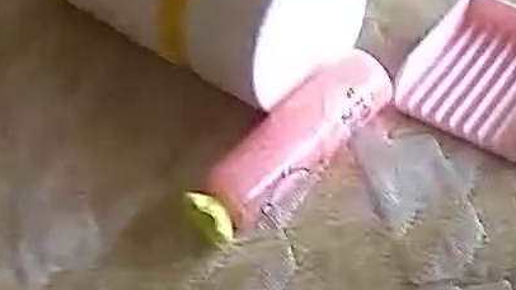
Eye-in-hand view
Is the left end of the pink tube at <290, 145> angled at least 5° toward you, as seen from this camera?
yes
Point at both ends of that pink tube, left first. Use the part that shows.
<202, 227> and <380, 63>
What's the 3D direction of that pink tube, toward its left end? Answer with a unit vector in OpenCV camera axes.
[-0.70, 0.62, -0.37]
